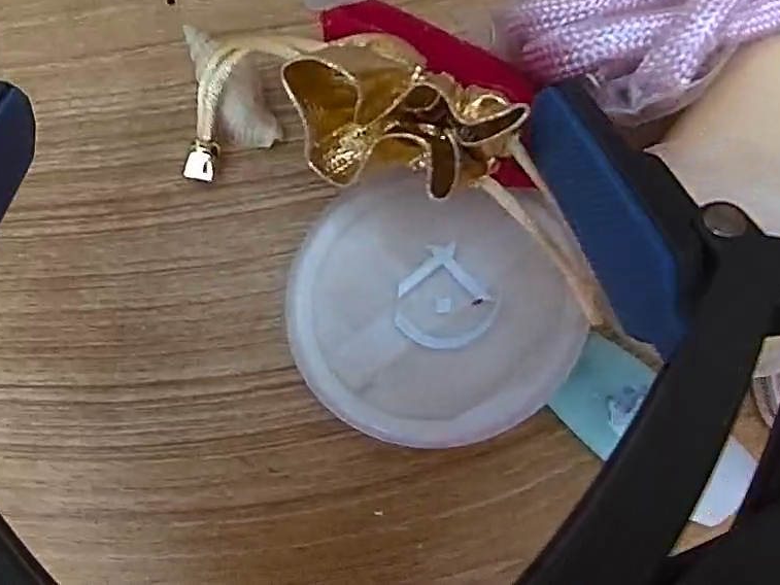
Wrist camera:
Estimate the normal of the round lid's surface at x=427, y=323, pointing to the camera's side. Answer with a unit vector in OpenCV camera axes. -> (0.10, -0.09, -0.99)
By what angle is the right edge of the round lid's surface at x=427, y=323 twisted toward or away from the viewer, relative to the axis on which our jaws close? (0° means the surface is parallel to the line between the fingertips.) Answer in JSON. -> {"direction": "toward", "degrees": 4}
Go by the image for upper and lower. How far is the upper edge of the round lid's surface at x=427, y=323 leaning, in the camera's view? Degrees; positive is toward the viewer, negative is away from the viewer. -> -3
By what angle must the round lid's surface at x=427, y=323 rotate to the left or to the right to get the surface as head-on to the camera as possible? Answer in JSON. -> {"turn": "left", "degrees": 9}
